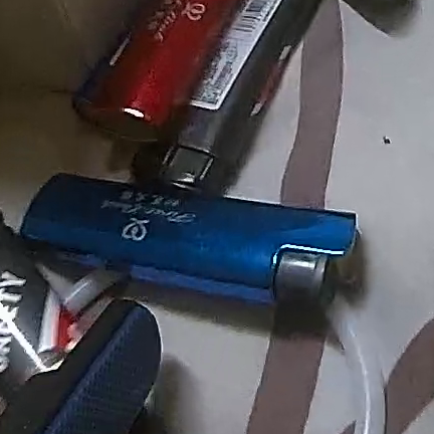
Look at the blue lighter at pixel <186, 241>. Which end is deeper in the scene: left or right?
left
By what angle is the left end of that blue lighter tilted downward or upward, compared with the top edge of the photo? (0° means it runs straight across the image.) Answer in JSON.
{"direction": "up", "degrees": 12}
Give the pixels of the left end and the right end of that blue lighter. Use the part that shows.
<24, 203> and <352, 272>
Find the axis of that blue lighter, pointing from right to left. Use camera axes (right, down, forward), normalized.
x=-0.90, y=-0.15, z=0.40
